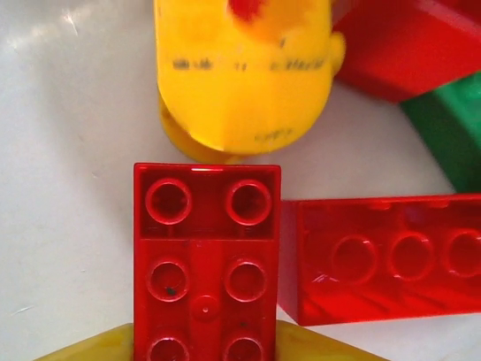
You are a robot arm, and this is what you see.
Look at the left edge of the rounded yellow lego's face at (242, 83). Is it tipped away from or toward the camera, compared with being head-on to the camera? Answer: Toward the camera
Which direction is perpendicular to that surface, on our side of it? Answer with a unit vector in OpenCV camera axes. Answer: [0.21, -0.02, -0.98]
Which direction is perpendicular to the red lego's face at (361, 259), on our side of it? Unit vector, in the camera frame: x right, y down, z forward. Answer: [0.23, -0.09, -0.97]
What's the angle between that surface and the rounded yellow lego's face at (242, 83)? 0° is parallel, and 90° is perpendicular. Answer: 4°
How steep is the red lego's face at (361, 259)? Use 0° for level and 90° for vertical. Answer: 3°
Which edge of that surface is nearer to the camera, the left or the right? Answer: The left edge
